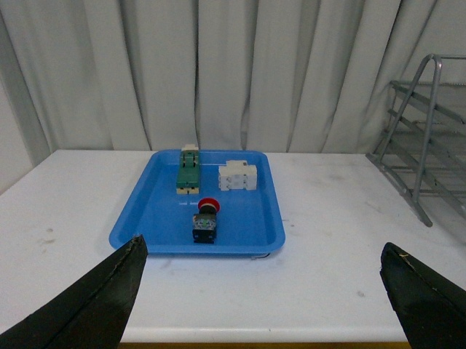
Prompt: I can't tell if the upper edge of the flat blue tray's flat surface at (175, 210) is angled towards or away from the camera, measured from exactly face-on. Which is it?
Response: Away

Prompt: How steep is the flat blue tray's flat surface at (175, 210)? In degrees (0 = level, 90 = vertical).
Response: 1 degree

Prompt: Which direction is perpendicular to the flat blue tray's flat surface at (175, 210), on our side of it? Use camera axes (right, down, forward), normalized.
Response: (0.03, -0.86, -0.51)

